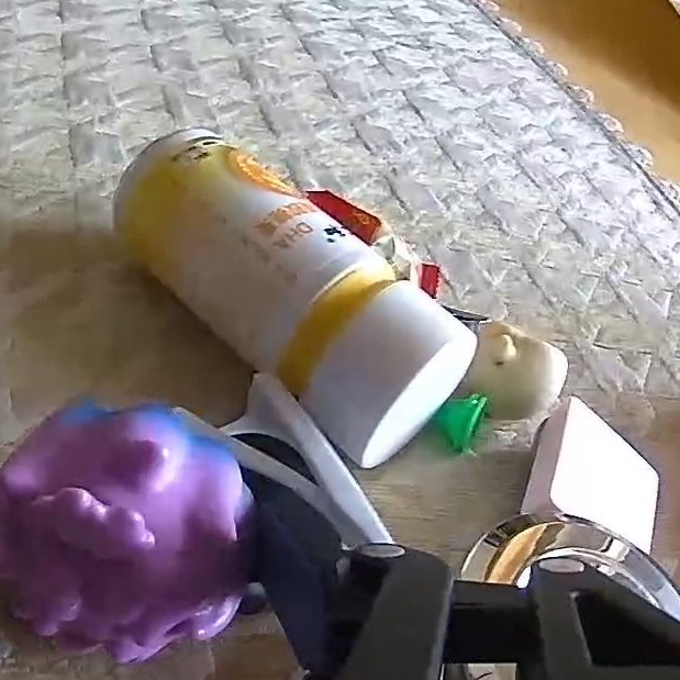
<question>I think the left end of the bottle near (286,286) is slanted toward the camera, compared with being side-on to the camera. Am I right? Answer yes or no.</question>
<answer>no</answer>
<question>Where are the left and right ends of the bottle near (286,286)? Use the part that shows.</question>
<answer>(133,160) and (434,415)</answer>
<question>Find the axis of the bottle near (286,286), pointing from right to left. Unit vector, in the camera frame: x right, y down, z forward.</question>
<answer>x=-0.71, y=-0.61, z=0.36</answer>
